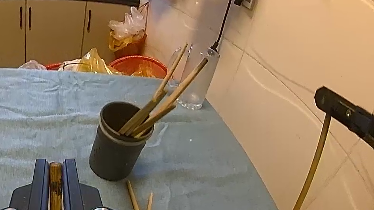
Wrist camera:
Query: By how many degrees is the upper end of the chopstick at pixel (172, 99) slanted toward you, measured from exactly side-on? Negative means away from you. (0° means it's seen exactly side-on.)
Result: -8
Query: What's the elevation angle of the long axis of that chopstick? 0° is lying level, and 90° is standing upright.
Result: 49°
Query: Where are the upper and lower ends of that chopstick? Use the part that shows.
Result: (207, 58) and (135, 138)
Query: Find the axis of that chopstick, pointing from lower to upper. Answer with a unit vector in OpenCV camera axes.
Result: [0.67, -0.72, 0.16]
